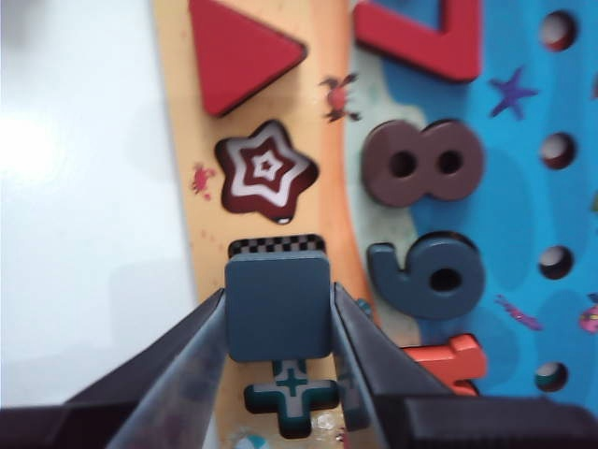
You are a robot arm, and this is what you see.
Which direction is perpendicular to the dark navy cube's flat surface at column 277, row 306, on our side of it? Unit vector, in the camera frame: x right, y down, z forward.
x=0.01, y=0.09, z=-1.00
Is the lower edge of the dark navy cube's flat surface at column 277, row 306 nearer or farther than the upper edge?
Farther.
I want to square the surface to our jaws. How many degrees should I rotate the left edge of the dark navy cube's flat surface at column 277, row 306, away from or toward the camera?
Turn it toward the camera by 1°.
